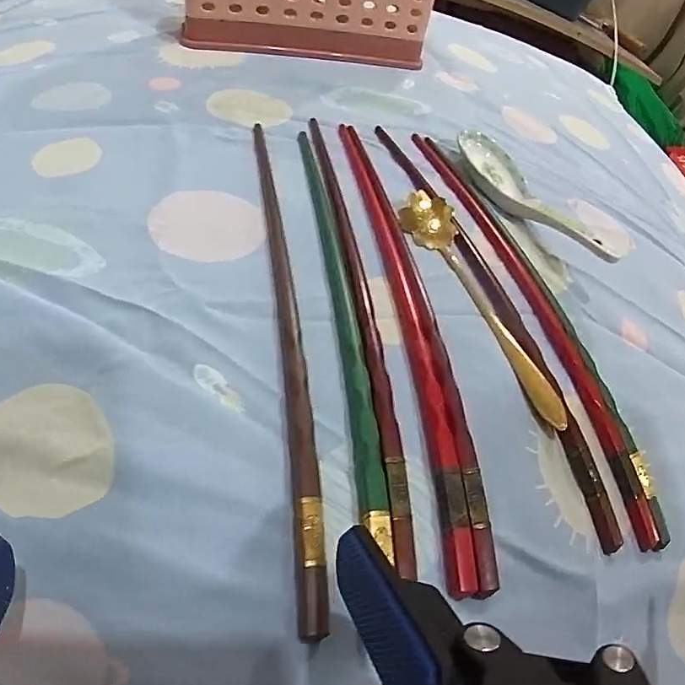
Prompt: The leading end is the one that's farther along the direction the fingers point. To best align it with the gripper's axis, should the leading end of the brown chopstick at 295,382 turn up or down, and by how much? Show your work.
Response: Ends: upper 256,124; lower 313,642
Axis, lower to upper (right, down, forward): (-0.15, -0.80, 0.57)
Fingers: (-0.33, -0.17, 0.93)
Result: Turn it 44 degrees down.

